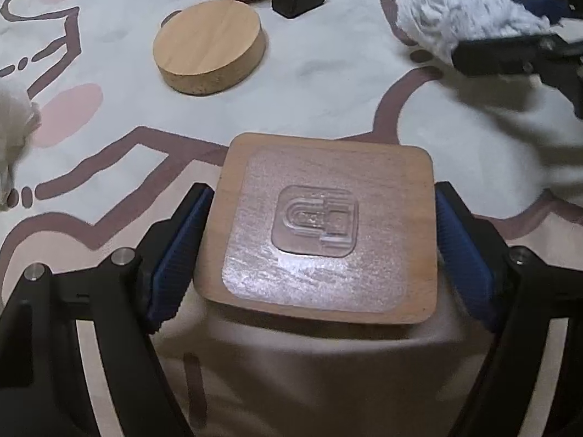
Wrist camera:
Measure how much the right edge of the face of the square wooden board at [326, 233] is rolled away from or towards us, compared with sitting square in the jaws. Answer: 1 degree towards us.
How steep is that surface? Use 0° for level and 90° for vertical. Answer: 3 degrees.
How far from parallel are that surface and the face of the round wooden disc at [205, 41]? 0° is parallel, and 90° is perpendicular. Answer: 3 degrees.
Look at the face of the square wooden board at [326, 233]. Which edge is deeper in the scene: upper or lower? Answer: The upper edge.
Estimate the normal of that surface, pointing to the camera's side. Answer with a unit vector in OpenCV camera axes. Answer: x=-0.08, y=-0.34, z=-0.94
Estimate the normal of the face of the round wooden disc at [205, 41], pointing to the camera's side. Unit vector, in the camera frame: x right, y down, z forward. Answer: x=-0.09, y=-0.28, z=-0.95
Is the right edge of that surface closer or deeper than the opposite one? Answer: Closer.
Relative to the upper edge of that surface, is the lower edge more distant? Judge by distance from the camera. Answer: No.
